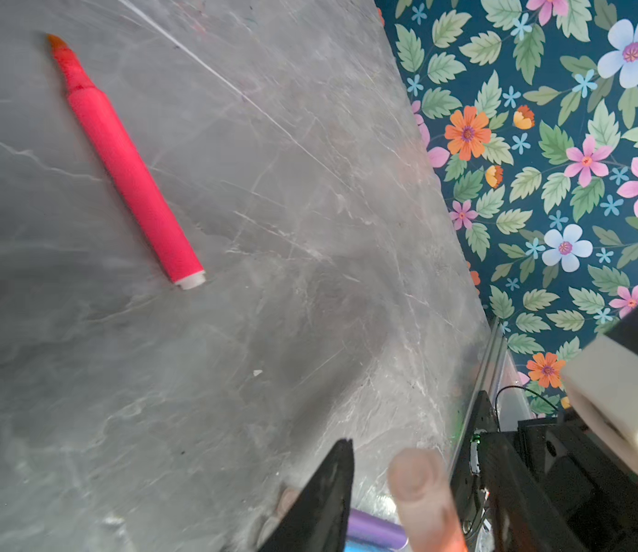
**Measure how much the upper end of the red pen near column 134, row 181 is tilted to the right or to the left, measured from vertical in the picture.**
30 degrees left.

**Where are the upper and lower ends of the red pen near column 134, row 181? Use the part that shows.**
column 48, row 34 and column 195, row 286

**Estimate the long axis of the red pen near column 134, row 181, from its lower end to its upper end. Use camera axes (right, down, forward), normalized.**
(-0.43, -0.90, -0.08)

